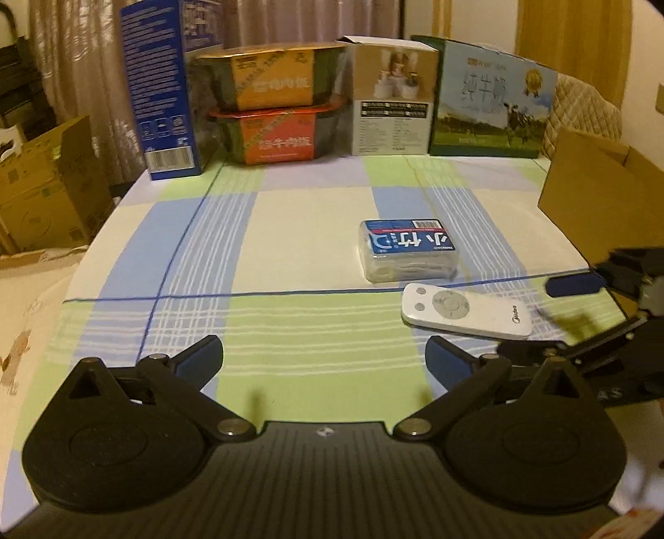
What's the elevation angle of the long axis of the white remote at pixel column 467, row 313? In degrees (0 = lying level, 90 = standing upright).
2°
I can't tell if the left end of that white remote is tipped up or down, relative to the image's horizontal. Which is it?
Up
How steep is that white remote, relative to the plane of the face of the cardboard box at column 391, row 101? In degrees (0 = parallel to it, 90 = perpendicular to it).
27°
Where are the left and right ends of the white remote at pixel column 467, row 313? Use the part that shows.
column 401, row 299 and column 532, row 326
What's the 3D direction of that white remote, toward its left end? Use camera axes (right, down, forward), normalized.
[-0.95, -0.20, 0.22]
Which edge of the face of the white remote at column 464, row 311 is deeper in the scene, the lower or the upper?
The upper edge
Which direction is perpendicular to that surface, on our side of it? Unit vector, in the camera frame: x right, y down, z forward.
[-0.02, -0.70, -0.72]
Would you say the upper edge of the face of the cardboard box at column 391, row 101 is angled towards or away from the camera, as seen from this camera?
Towards the camera
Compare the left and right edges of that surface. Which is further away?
The right edge
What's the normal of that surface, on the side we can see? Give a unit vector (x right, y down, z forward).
[0.17, 0.68, -0.71]
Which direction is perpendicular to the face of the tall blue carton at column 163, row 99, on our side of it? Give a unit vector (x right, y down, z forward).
[0.09, 0.70, -0.71]
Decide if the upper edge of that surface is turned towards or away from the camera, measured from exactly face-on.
Towards the camera
